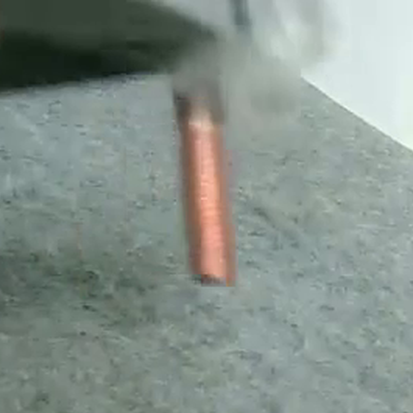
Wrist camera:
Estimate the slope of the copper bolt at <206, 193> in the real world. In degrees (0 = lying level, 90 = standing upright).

40°.

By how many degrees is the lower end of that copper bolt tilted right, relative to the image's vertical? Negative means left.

5

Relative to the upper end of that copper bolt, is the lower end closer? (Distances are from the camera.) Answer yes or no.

Yes.

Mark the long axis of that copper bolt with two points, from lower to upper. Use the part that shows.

<214, 285> and <197, 94>

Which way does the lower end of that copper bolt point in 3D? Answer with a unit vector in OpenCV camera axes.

x=0.07, y=0.95, z=-0.30

